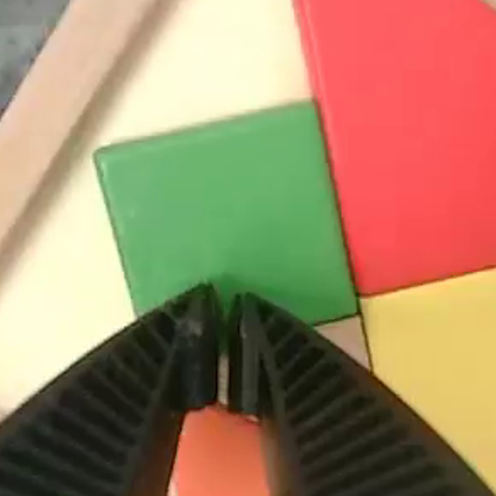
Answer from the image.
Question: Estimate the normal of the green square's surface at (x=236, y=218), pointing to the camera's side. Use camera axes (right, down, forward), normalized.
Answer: x=0.05, y=0.24, z=-0.97

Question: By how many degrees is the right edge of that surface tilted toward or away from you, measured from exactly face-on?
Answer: Away by 2 deg.

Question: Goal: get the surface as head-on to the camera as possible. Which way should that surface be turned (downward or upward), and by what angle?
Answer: Turn it up by 11 deg.

